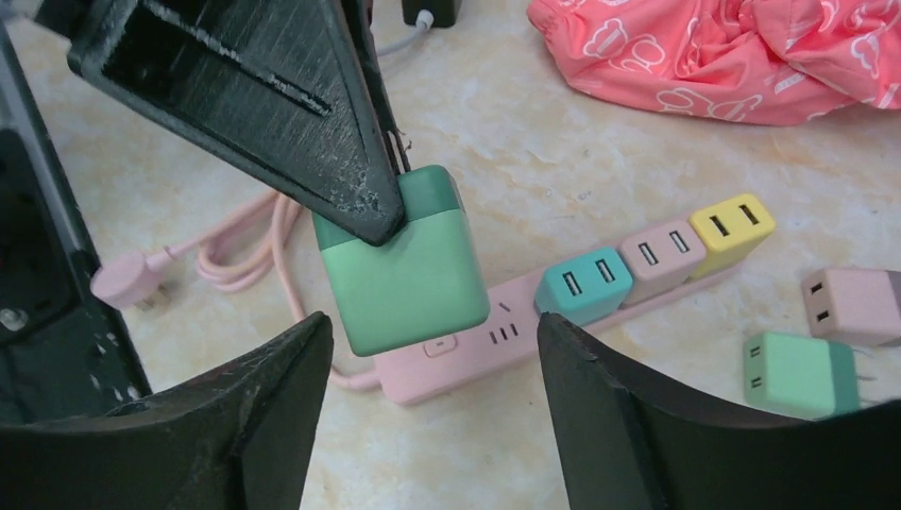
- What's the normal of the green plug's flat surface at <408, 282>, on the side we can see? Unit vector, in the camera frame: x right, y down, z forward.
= (-0.10, 0.04, -0.99)
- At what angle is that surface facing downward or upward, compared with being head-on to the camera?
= Down by 5 deg
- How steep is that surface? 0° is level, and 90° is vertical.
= 28 deg
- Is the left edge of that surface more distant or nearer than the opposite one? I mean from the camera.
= More distant
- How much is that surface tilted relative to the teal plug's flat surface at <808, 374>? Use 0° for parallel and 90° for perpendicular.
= 29 deg
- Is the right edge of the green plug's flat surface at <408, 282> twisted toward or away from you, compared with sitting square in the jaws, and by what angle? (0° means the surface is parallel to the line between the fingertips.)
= Toward by 6 deg
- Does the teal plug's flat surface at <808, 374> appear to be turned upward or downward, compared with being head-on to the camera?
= Up
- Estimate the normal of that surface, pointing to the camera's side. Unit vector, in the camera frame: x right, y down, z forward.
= (-0.09, -0.45, -0.89)
